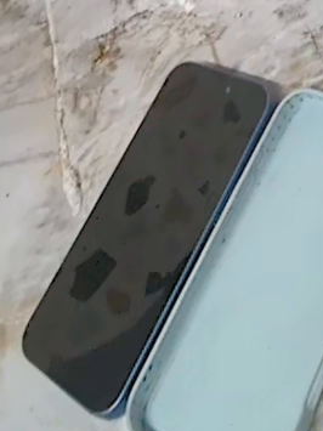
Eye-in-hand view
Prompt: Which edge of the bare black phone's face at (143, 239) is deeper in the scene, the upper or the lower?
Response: The upper edge.

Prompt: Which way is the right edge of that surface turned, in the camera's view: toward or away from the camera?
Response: Toward the camera.

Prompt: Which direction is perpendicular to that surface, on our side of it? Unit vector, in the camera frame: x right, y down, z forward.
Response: (-0.58, -0.39, -0.72)

